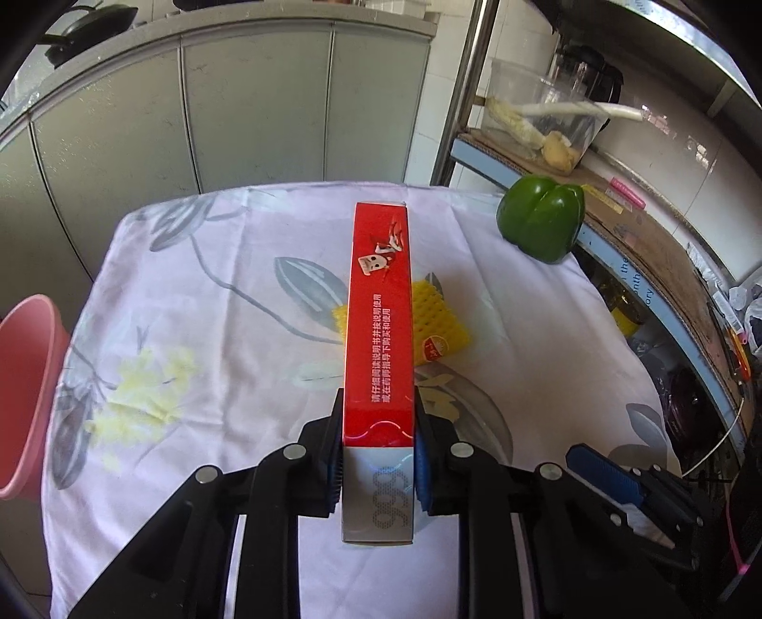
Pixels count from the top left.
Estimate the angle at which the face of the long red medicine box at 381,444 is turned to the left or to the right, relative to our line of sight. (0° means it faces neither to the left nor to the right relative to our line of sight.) to the right by 3°
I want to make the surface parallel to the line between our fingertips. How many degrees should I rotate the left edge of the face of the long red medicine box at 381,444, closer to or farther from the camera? turn it farther from the camera by 2°
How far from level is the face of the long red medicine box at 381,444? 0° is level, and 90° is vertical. 18°
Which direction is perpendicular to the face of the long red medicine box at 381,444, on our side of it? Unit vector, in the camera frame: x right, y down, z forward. x=0.05, y=-0.37, z=-0.93
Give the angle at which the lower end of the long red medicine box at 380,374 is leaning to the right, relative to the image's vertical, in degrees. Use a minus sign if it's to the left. -1
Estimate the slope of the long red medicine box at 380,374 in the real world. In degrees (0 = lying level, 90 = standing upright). 16°
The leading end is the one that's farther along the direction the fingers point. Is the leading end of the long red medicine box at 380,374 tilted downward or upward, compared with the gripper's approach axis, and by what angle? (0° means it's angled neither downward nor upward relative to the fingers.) upward by 54°
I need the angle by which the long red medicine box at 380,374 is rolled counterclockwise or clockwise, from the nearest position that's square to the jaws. clockwise by 1°
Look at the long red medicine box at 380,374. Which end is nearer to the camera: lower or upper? the lower end
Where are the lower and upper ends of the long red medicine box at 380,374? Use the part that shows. 378,543 and 381,203
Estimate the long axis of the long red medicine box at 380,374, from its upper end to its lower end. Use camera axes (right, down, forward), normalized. x=-0.01, y=0.92, z=-0.39
